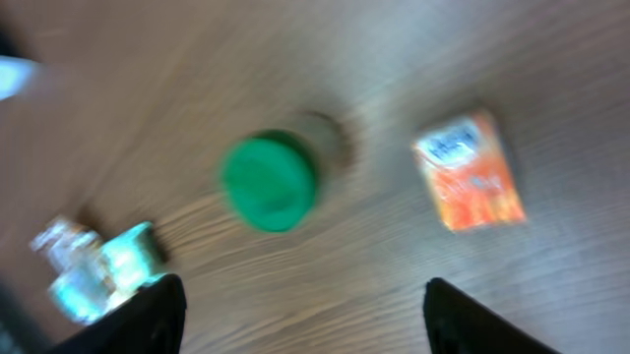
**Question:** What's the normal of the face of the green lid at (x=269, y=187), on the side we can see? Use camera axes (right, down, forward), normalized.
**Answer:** [-0.31, 0.32, -0.89]

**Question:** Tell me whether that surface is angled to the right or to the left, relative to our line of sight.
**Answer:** left

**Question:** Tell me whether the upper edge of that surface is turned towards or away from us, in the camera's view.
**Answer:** towards

